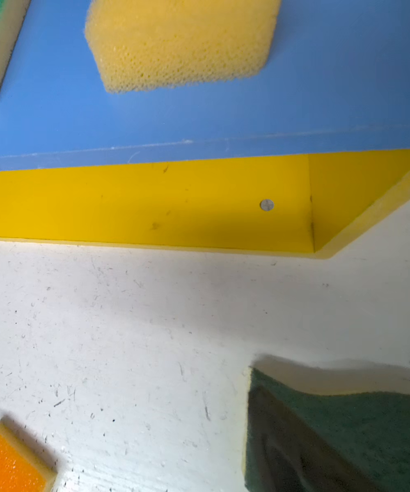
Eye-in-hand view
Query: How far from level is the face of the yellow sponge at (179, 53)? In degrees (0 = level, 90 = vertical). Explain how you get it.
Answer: Normal (right, down, forward): [-0.08, 0.91, -0.40]
Up: [-0.01, -0.30, -0.95]
Result: 84°.
